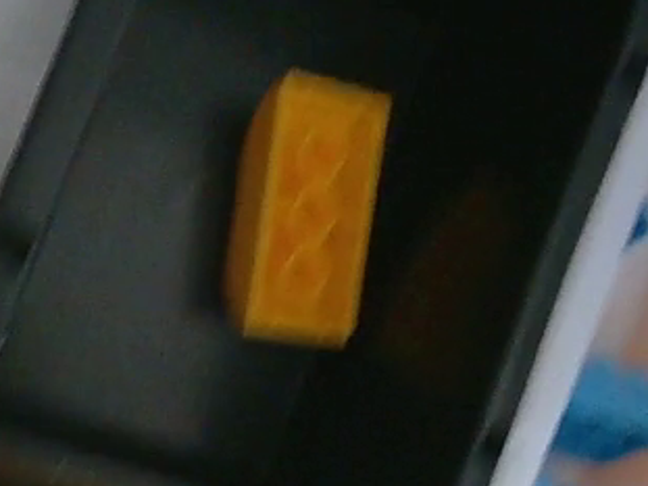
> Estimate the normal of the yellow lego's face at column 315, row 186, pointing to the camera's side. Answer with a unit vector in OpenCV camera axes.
[0.43, 0.07, -0.90]
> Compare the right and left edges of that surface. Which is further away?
The right edge.
